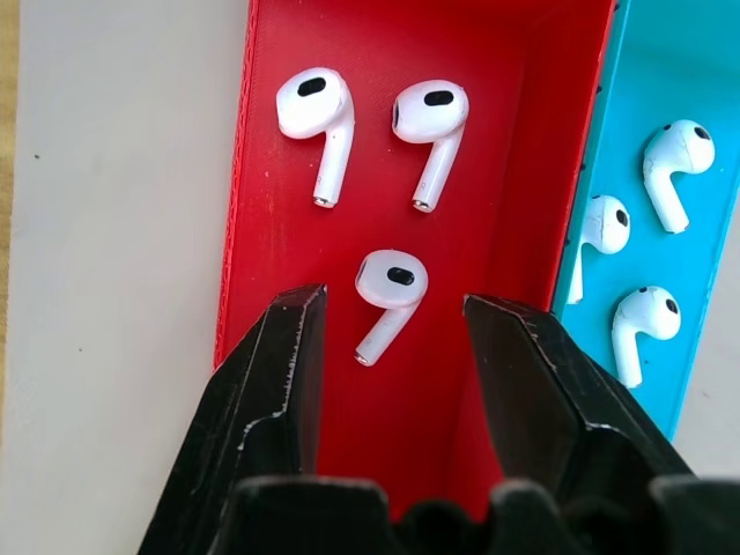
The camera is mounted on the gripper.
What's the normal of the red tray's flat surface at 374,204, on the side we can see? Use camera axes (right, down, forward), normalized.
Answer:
[0.16, 0.17, -0.97]
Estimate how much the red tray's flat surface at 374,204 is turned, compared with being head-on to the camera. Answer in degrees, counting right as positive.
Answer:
10
